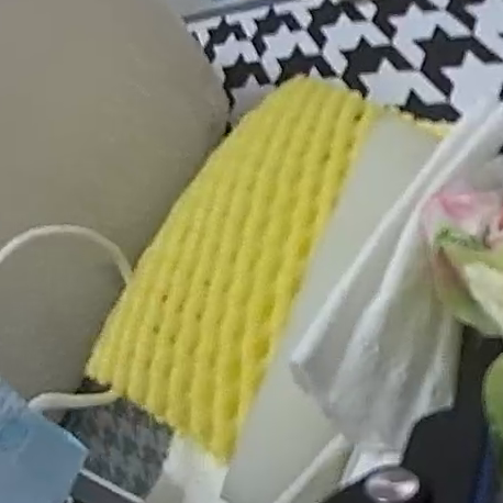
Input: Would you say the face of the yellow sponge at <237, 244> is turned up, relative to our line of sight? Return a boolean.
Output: True
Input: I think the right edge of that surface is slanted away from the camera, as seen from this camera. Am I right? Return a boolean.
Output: False
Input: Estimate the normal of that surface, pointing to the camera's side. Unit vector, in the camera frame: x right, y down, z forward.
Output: [-0.54, -0.50, -0.68]
